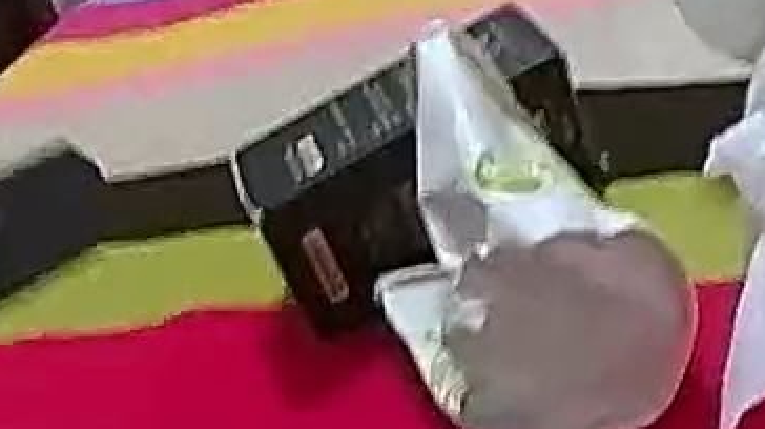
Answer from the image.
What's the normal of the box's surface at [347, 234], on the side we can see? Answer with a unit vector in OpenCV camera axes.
[0.23, 0.39, -0.89]

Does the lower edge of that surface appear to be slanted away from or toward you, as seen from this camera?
Away.

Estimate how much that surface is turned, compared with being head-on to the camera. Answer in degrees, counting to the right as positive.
13

